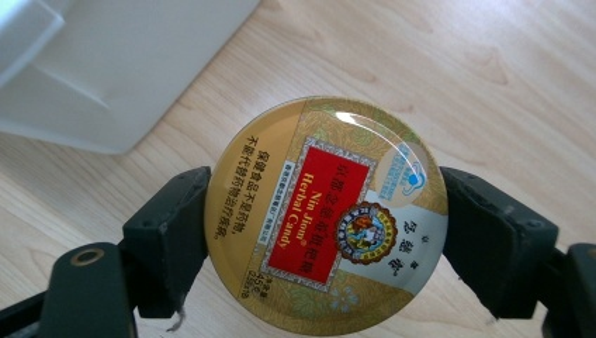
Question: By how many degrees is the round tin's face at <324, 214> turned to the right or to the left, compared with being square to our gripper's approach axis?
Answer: 1° to the right.

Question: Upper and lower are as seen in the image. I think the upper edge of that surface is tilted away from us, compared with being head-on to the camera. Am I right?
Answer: No.

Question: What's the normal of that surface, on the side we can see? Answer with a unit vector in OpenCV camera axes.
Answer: x=0.03, y=0.08, z=-1.00

